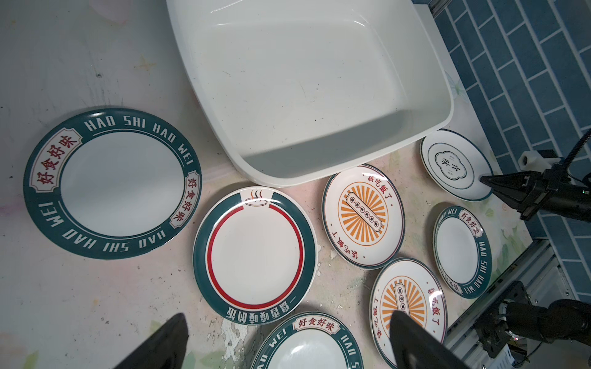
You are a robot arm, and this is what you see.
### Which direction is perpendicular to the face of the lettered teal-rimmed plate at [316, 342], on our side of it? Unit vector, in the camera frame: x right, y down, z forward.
x=0.24, y=-0.06, z=-0.97

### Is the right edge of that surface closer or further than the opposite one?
further

